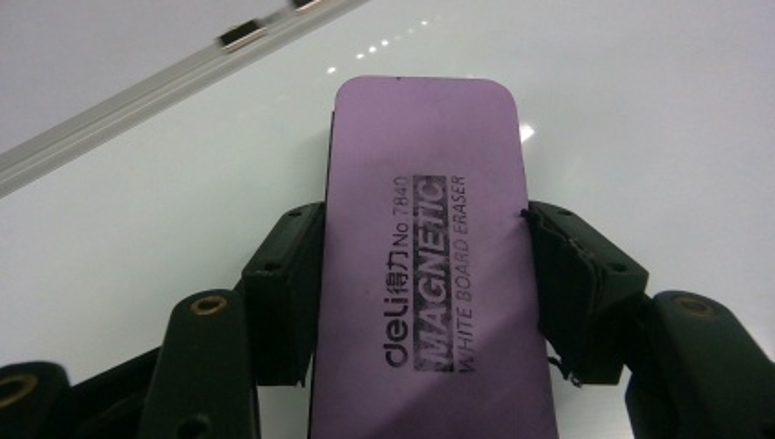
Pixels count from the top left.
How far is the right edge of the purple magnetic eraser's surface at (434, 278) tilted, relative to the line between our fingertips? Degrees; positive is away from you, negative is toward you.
1

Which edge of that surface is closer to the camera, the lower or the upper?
Lower

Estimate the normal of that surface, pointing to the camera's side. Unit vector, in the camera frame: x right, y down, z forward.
[0.02, -0.38, -0.93]

